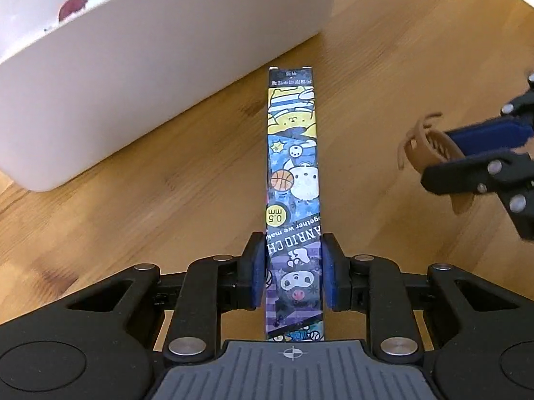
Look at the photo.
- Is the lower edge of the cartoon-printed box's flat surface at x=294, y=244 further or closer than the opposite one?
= Closer
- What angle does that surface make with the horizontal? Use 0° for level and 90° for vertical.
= 6 degrees
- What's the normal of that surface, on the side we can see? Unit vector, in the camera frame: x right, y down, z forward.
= [-0.11, -0.36, -0.93]
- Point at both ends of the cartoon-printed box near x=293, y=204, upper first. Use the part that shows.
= x=291, y=67 and x=295, y=340
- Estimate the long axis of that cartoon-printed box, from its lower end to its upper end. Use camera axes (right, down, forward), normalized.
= [0.02, -0.94, 0.35]
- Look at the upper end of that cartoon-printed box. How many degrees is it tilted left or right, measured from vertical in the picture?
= Left by 1 degree
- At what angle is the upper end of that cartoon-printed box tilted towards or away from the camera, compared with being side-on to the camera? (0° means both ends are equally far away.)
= Away from the camera by 23 degrees
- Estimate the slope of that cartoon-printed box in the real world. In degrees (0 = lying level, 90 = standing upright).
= 2 degrees
